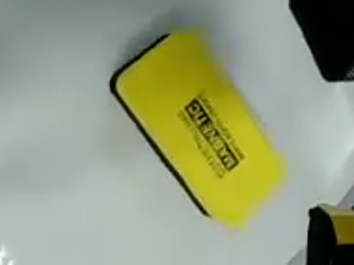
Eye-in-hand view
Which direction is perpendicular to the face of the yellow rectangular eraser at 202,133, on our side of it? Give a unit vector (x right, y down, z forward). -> x=0.37, y=0.09, z=-0.93
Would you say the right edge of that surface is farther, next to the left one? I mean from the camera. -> Yes
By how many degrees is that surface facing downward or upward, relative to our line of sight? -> 6 degrees down
